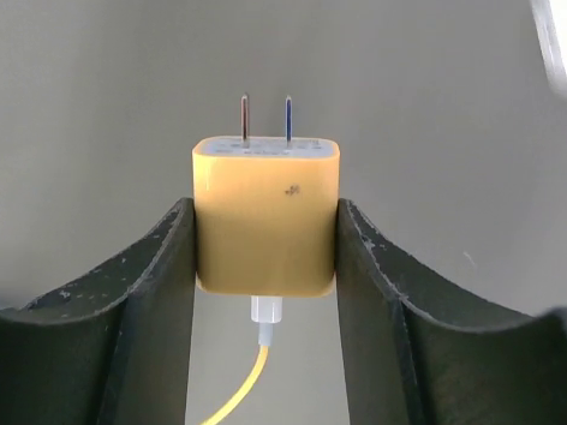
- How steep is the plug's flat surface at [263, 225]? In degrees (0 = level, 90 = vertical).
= 7 deg
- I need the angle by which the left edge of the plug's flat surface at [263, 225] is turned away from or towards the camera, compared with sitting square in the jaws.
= 1 deg towards
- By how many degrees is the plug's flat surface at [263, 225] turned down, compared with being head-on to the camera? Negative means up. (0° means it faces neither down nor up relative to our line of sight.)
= 20
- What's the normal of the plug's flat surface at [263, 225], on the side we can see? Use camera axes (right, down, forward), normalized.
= x=0.03, y=0.32, z=-0.95
